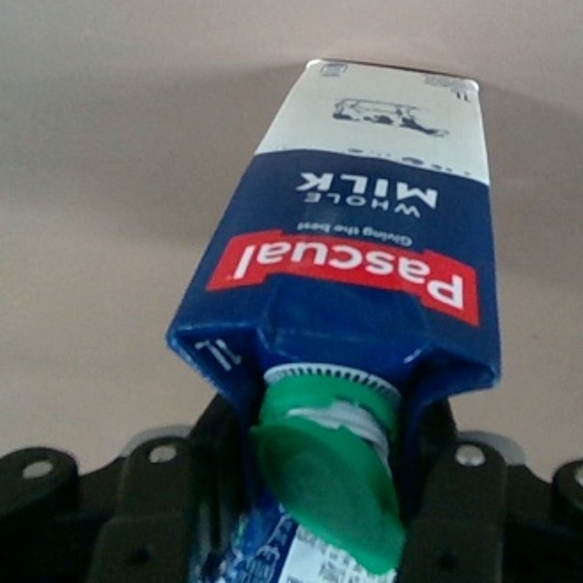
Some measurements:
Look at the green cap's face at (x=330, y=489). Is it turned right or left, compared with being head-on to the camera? Left
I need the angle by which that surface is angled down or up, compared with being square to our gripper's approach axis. 17° down
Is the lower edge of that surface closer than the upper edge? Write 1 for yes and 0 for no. 0
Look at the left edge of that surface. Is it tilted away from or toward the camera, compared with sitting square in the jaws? Away
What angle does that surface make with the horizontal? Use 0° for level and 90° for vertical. 22°
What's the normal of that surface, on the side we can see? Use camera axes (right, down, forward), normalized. [-0.48, 0.50, -0.72]
